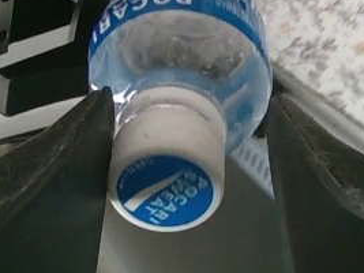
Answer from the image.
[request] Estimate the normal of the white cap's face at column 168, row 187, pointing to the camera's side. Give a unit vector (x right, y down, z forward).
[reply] [-0.06, 0.56, -0.83]
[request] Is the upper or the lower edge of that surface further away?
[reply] lower
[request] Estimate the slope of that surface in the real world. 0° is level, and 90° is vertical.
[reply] 55°
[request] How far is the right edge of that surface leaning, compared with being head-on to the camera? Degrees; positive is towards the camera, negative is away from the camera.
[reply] 6
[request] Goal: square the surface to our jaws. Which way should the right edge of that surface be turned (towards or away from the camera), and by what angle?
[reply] turn it 2° away from the camera
